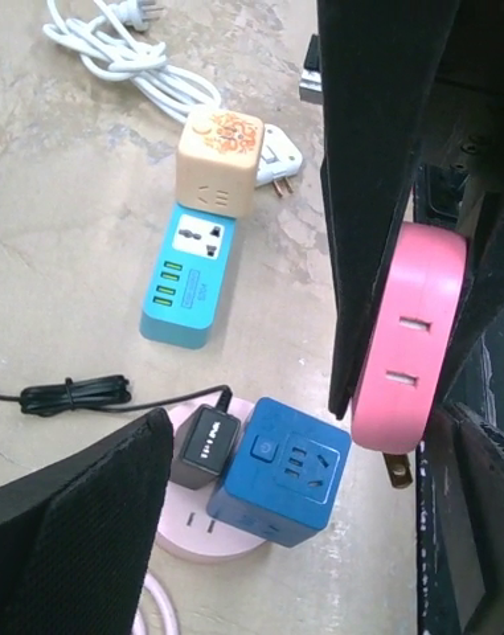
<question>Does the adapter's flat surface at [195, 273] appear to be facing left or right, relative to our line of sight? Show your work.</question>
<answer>Normal (right, down, forward): x=0.20, y=-0.50, z=-0.84
Result: right</answer>
